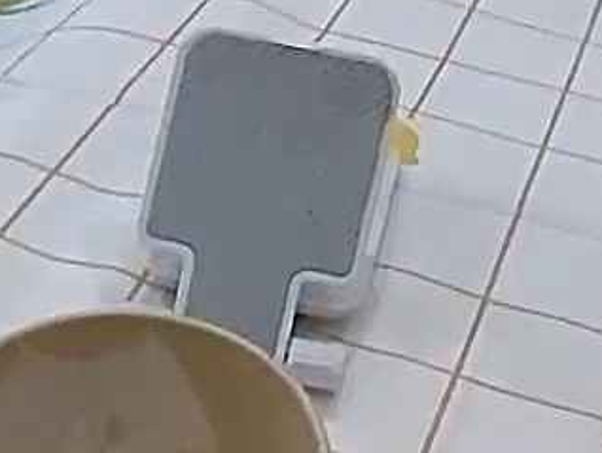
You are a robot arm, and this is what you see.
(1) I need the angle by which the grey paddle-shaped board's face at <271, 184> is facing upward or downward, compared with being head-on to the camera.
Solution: 9 degrees up
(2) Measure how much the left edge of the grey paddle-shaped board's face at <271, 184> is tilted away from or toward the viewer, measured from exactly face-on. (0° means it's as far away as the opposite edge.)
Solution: 2 degrees away
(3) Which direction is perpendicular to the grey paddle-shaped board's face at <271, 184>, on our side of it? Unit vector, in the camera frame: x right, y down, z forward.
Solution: (-0.02, -0.12, -0.99)
